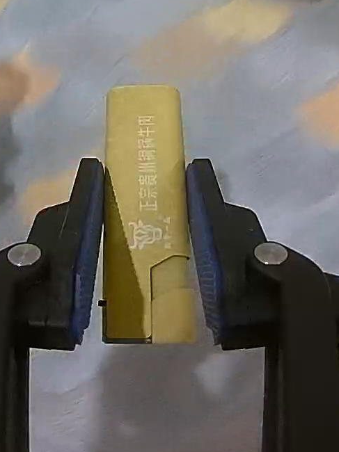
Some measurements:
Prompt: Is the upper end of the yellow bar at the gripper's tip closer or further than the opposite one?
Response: further

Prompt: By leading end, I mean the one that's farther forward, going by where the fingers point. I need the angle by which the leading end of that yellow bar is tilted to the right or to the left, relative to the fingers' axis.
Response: 0 deg

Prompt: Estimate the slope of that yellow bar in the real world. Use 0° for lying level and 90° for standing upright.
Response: 5 deg

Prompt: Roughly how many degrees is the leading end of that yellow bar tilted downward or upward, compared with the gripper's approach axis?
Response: 36 deg upward

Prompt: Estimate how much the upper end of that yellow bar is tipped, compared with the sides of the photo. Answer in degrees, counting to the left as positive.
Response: 1

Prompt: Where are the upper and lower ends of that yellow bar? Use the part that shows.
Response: column 143, row 85 and column 146, row 343

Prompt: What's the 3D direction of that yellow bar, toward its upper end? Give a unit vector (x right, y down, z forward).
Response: (-0.04, -0.96, 0.29)

